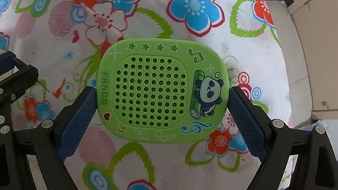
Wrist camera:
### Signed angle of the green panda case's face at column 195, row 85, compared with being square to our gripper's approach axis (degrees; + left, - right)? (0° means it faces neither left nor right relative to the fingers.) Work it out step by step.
Normal (right, down, forward): [0.03, 0.12, -0.99]
Fingers: [-0.04, -0.54, 0.84]
Result: 1

